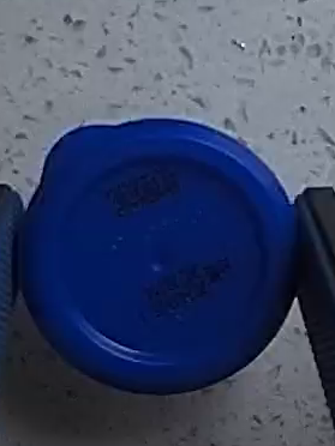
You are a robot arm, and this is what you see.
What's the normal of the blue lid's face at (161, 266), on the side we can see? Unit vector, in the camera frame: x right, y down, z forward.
x=0.04, y=0.13, z=-0.99
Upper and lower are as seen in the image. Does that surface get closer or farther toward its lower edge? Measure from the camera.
Farther.
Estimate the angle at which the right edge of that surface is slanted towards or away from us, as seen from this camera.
2° away.
